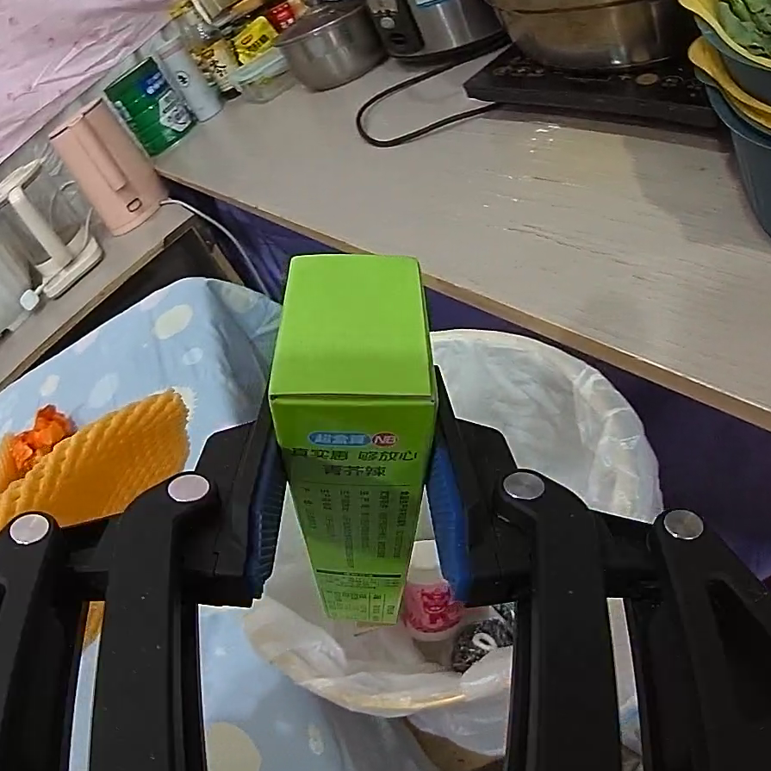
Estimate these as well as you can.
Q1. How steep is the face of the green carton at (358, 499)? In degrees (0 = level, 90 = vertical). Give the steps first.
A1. Normal (right, down, forward): x=-0.02, y=0.75, z=-0.66
Up: x=-0.41, y=-0.55, z=-0.73
Result: 86 degrees.

